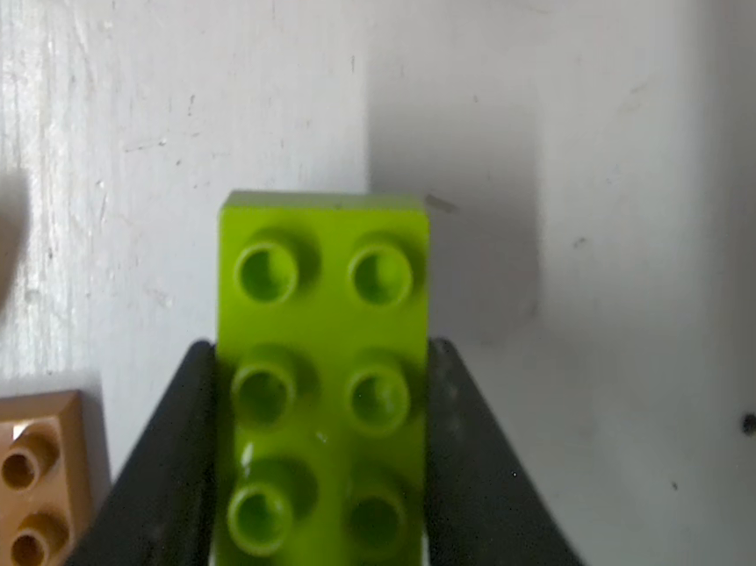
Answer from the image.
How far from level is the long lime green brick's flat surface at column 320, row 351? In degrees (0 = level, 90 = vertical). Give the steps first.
Normal (right, down, forward): (0.09, 0.34, -0.94)
Up: (0.05, 0.37, -0.93)
Result: 3 degrees

